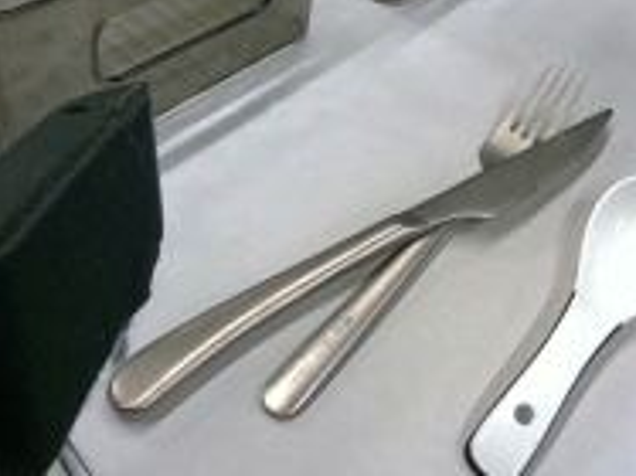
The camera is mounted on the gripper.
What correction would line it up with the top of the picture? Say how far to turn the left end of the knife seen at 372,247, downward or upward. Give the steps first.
Ends: left 105,382; right 617,121
Result: Turn it up by 27°.

